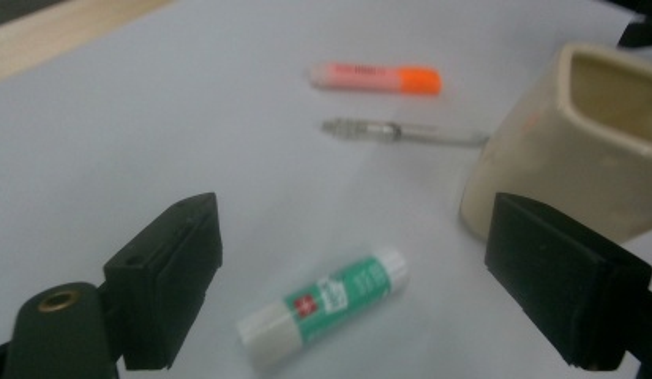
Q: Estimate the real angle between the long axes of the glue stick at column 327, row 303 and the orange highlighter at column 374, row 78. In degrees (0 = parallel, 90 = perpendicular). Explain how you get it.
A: Ends: left column 245, row 348; right column 404, row 260
Axis, right to left (right, down, forward): (-0.87, 0.38, -0.31)
Other ends: right column 441, row 82; left column 310, row 74
Other axis, left to right: (0.98, 0.00, 0.19)
Result: 24°
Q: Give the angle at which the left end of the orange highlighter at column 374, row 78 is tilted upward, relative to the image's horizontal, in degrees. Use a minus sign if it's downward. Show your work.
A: Ends: left column 310, row 74; right column 441, row 82
Result: 4
